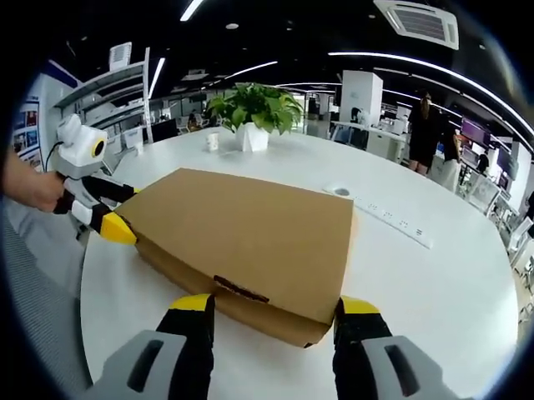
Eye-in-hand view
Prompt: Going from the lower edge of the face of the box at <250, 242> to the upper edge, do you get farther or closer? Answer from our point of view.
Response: farther

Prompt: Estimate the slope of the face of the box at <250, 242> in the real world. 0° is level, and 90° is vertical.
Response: 1 deg

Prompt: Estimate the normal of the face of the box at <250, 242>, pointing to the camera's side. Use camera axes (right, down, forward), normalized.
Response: (-0.02, -0.86, -0.51)

